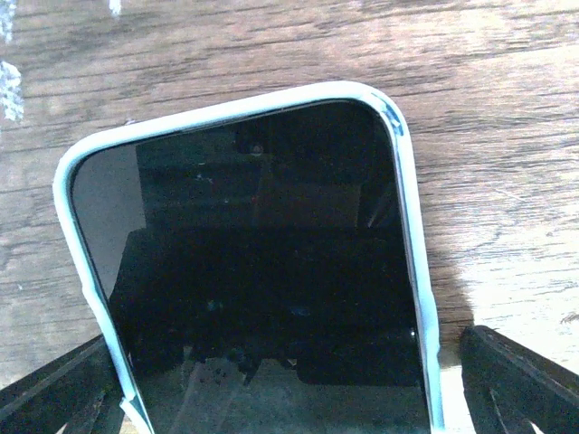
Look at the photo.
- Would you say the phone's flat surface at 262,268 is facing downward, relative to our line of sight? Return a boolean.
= true
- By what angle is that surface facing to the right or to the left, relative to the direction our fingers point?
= 0 degrees
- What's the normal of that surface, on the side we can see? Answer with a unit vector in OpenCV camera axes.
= x=-0.02, y=0.22, z=-0.98
